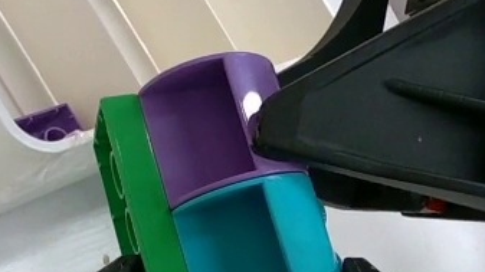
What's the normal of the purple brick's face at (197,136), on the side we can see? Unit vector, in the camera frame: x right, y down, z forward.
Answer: [-0.17, -0.32, -0.93]
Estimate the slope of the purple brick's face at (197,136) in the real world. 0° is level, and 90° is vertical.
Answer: 53°
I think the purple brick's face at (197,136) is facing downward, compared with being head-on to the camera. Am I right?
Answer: no
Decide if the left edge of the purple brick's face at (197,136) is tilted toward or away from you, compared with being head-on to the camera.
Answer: away
